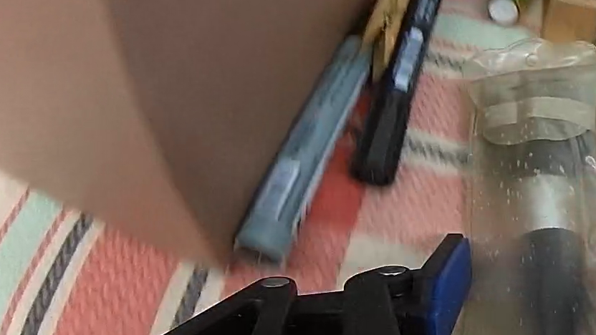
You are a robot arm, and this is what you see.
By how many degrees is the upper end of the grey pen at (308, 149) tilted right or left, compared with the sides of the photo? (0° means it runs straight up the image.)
Right by 27°.

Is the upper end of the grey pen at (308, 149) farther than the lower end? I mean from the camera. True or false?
True.

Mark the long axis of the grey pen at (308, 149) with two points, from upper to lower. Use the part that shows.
(366, 40) and (256, 260)

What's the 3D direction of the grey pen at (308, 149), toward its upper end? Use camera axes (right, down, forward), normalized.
x=0.38, y=-0.74, z=0.55

